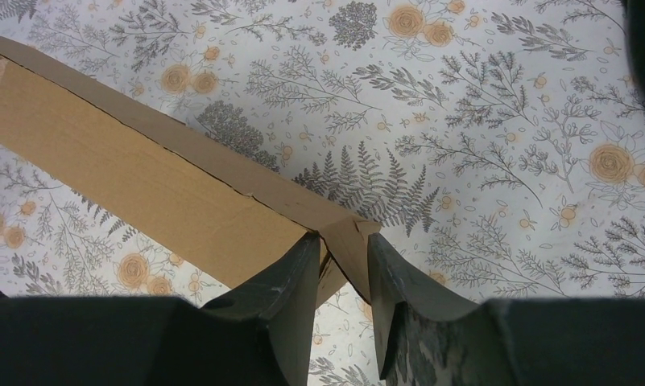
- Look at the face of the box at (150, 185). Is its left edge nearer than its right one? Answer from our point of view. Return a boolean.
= false
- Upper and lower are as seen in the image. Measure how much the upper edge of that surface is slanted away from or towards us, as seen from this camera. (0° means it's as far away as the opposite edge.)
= 1 deg towards us
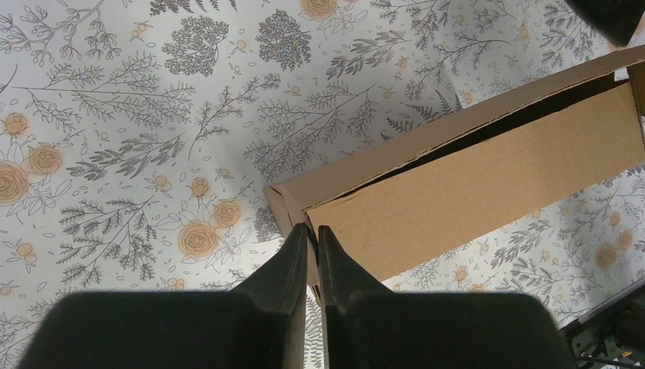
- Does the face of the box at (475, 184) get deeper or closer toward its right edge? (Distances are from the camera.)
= deeper
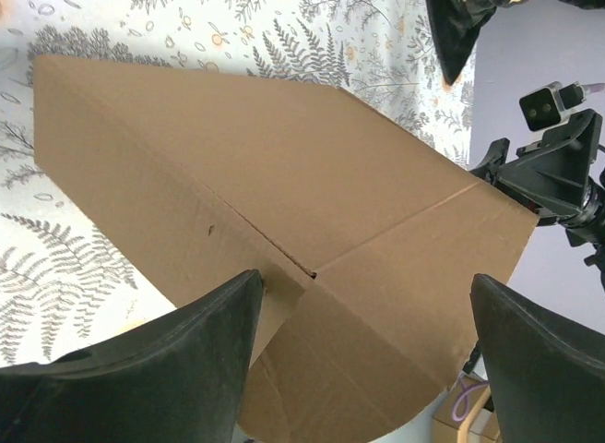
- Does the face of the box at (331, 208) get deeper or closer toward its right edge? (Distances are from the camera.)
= deeper
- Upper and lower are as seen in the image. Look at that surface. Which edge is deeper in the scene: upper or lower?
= the upper edge
